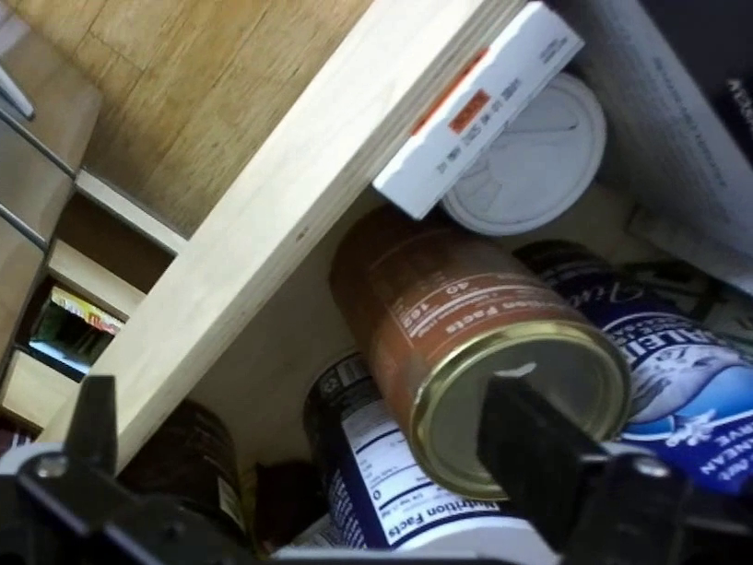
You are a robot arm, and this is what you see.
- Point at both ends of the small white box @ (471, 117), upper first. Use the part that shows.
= (561, 17) and (393, 203)
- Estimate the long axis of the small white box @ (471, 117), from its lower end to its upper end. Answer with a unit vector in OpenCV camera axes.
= [0.66, -0.74, -0.15]
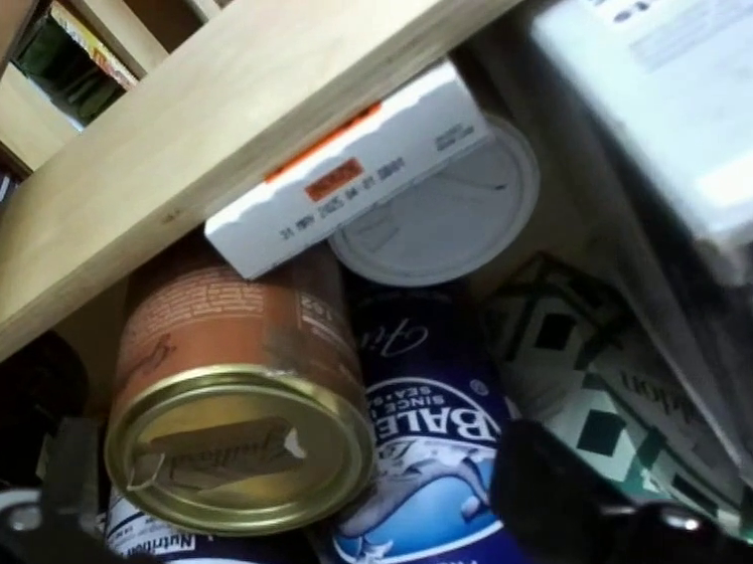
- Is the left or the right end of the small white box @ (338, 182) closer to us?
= Right
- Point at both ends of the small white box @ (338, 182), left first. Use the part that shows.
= (219, 257) and (473, 98)
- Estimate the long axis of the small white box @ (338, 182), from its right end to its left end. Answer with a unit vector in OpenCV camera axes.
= [-0.86, 0.47, 0.21]
